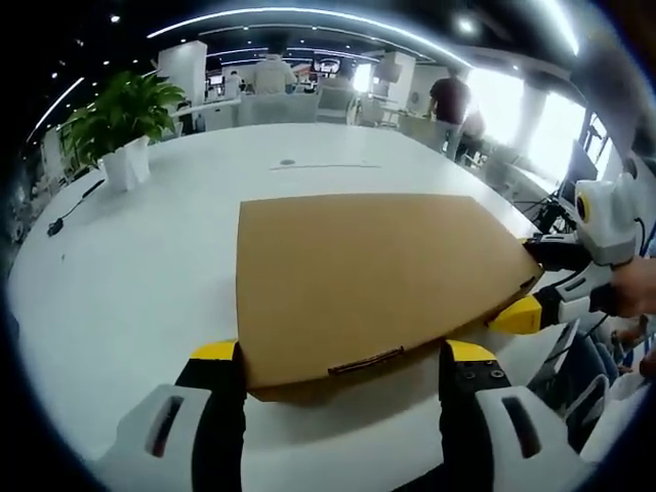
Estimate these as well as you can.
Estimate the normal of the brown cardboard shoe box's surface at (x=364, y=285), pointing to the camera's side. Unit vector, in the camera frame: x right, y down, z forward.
x=0.09, y=-0.71, z=-0.70
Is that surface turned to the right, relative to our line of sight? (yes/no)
yes
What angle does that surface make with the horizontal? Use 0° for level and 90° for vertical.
3°
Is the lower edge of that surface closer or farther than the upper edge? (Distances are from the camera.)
closer
